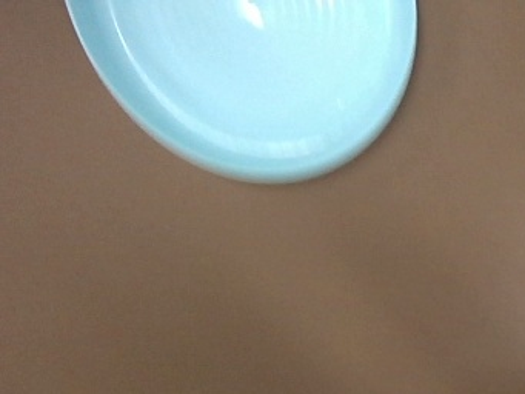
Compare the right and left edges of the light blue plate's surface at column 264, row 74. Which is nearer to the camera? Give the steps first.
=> Normal (right, down, forward): x=-0.19, y=0.14, z=-0.97
Result: Right.
